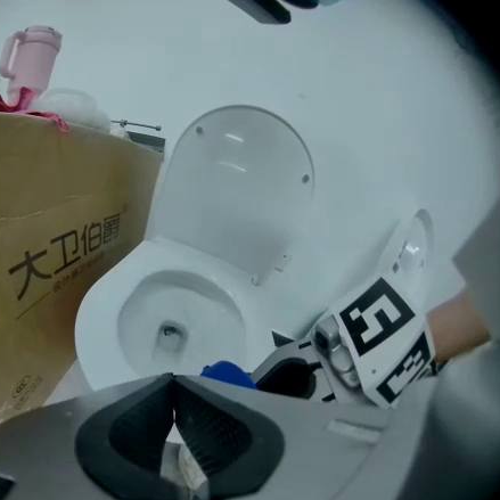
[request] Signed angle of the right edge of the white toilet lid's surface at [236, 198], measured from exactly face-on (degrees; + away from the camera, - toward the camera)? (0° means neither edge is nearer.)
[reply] 6
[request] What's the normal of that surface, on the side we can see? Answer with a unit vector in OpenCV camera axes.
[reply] x=0.16, y=0.29, z=-0.94
